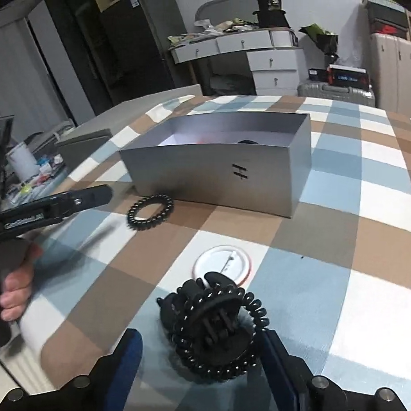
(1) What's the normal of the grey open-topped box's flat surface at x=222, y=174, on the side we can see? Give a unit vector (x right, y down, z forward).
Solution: x=-0.50, y=0.59, z=-0.64
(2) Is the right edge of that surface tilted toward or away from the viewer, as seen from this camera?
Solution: Toward the viewer
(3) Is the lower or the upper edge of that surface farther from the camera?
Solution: The lower edge
